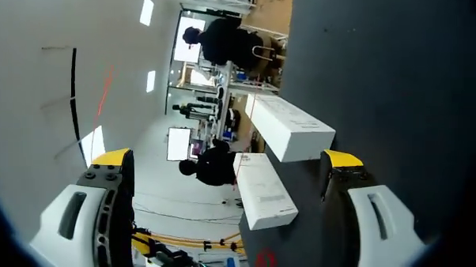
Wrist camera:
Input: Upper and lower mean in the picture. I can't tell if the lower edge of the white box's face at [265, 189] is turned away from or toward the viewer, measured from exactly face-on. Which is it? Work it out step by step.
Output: Normal (right, down, forward): [0.19, -0.87, -0.45]
Result: toward
